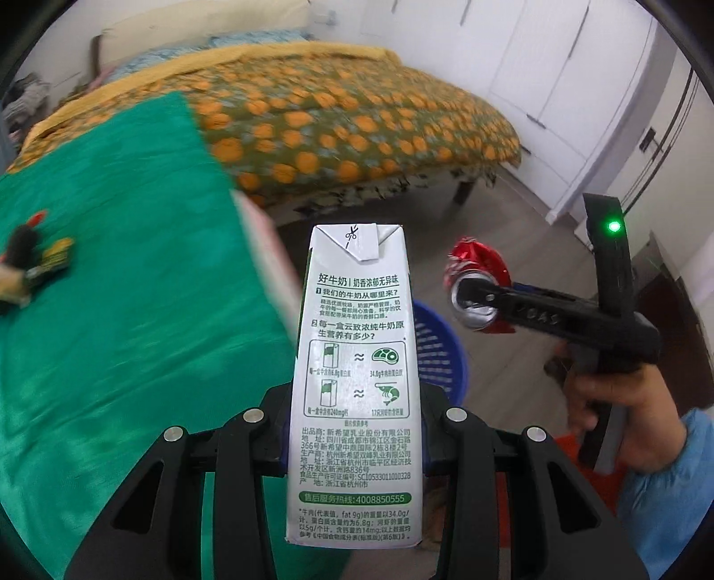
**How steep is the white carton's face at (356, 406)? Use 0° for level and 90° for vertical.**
10 deg.

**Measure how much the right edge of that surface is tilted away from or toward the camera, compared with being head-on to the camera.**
Toward the camera by 1 deg.

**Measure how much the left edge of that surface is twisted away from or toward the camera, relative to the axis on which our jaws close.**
Away from the camera by 2 deg.

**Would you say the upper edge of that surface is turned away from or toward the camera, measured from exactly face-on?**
Away from the camera.

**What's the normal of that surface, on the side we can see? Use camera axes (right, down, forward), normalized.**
(-0.01, -0.56, -0.83)

